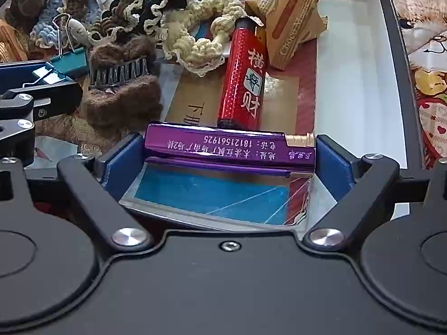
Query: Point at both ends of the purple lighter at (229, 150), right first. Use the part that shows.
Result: (315, 156) and (144, 140)
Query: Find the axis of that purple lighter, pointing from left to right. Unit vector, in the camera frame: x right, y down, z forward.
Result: (0.99, 0.10, -0.06)
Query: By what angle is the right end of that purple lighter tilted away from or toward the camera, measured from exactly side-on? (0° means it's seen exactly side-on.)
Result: 3 degrees toward
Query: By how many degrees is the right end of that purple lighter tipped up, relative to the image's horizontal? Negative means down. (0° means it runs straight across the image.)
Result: -5
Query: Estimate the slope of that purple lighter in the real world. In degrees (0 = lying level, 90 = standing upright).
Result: 2 degrees
